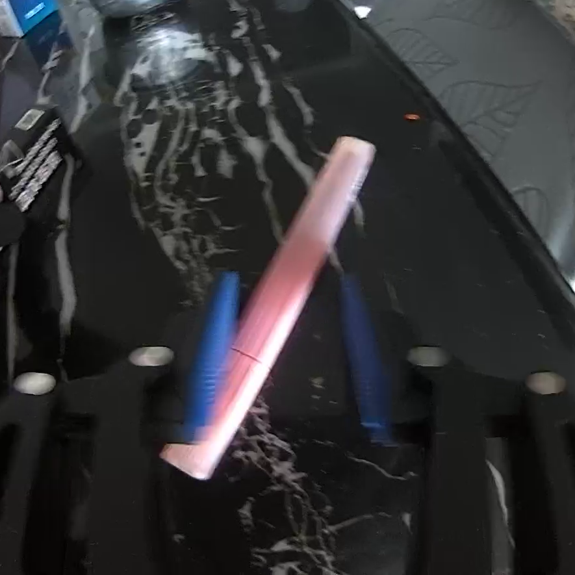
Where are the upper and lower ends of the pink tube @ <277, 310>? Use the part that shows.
<353, 136> and <196, 478>
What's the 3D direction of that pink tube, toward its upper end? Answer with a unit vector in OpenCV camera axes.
x=0.39, y=-0.87, z=0.29
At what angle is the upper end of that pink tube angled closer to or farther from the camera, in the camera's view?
17° farther from the camera
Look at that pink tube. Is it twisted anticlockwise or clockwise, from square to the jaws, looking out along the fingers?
clockwise
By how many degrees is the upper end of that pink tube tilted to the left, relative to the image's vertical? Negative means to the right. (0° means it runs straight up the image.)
-25
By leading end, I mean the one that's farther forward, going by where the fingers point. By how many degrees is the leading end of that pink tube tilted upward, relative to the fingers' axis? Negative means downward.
41
